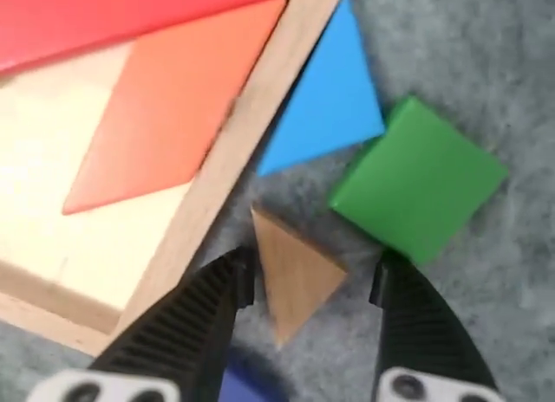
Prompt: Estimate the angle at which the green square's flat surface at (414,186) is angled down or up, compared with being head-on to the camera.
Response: down by 17°

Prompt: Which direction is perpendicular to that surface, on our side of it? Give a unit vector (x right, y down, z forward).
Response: [0.00, 0.31, -0.95]

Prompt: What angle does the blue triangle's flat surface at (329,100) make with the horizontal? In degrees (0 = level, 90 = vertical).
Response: 3°

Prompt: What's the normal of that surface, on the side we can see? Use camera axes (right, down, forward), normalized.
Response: [0.02, 0.31, -0.95]

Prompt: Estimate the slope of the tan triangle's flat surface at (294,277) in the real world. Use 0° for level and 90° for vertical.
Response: 6°

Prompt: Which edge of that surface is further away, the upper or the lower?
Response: lower

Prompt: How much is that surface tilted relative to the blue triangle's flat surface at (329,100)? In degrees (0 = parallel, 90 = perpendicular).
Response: 3°

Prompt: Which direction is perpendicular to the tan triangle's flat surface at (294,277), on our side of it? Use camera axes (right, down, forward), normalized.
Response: [-0.03, 0.29, -0.96]

